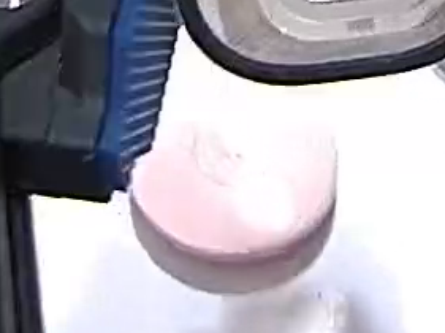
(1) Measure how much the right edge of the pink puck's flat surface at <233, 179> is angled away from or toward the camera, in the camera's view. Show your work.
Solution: Normal (right, down, forward): [-0.03, -0.19, -0.98]
Result: 1 degree toward.
